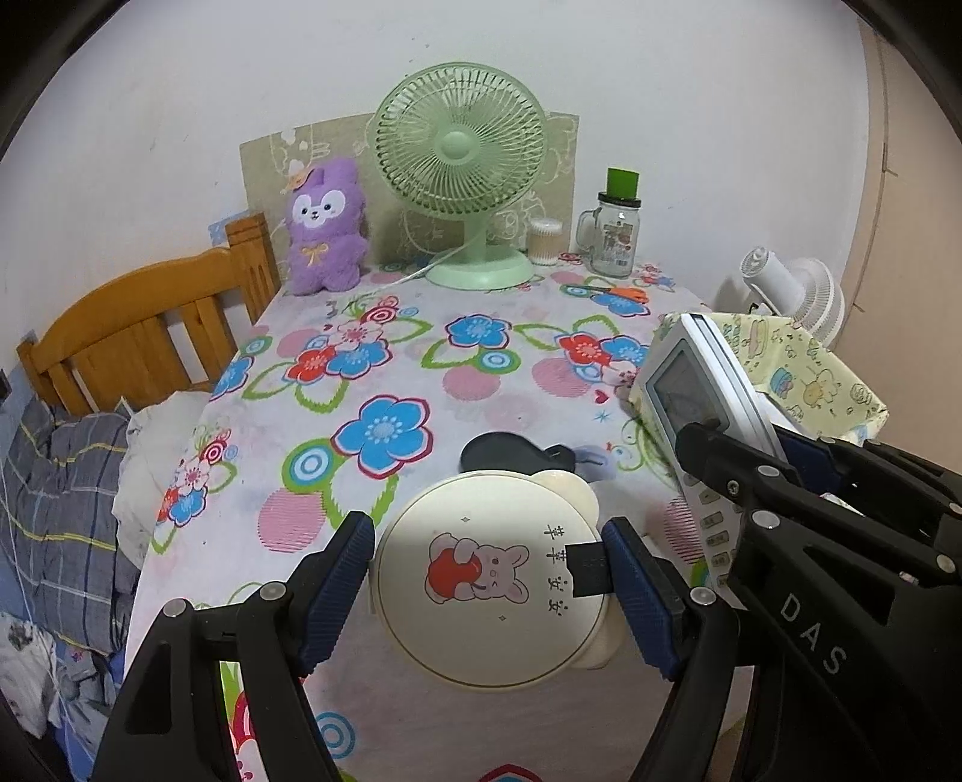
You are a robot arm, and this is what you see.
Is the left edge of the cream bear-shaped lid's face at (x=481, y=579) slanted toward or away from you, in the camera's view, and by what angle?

1 deg toward

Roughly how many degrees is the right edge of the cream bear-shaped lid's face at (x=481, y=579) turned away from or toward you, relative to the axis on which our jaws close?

1 deg away

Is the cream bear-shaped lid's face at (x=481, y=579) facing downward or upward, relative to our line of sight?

Up

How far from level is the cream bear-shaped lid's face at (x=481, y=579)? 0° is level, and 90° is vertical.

12 deg

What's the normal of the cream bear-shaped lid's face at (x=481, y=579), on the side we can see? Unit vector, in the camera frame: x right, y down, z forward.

x=0.02, y=-0.64, z=-0.77

